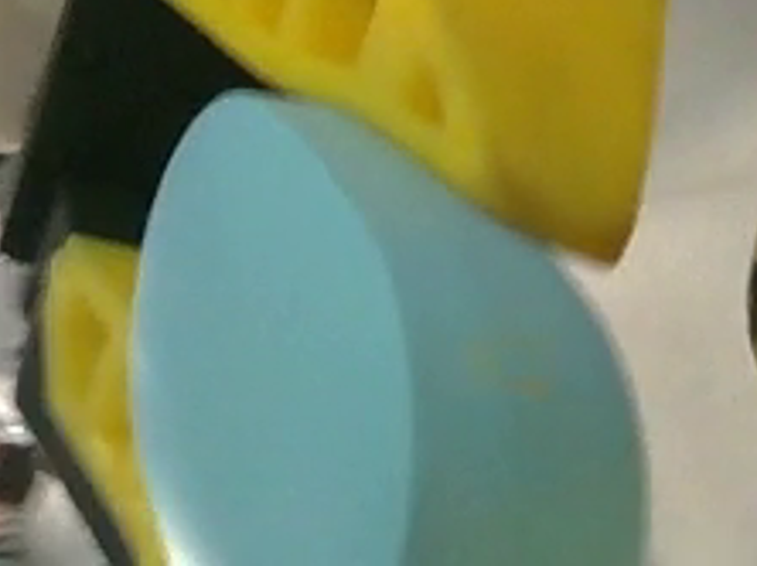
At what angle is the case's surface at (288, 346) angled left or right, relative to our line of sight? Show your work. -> Normal (right, down, forward): (-0.85, -0.06, -0.53)
Result: Left by 61 degrees
